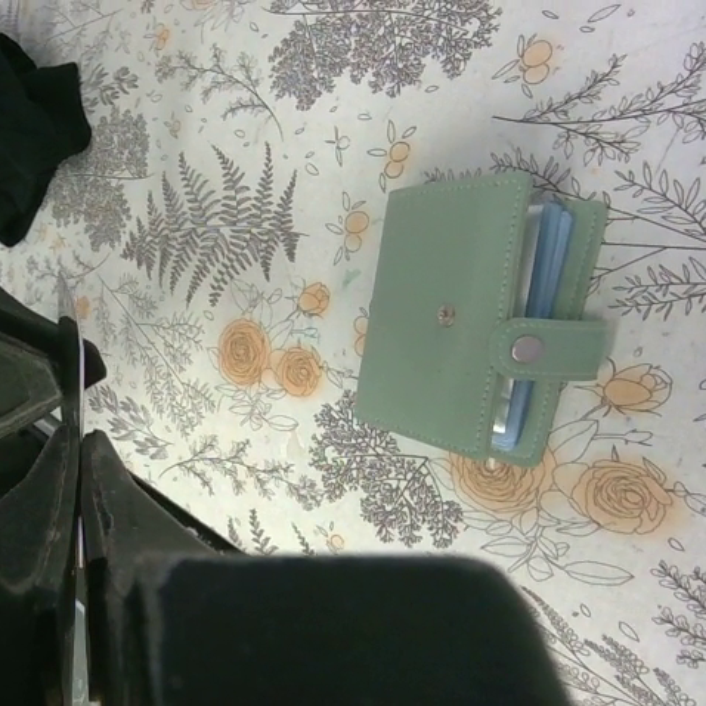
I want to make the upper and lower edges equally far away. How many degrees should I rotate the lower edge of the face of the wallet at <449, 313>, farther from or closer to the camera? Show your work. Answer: Normal (right, down, forward): (-0.78, -0.05, -0.62)
Result: turn it 6 degrees farther from the camera
